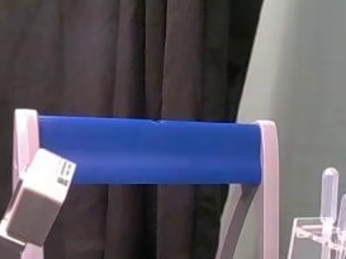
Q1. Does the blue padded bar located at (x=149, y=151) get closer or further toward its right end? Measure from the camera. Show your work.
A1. Ends: right (x=263, y=160); left (x=37, y=144)
Axis, left to right (right, down, forward): (0.91, 0.09, 0.41)
Result: Further

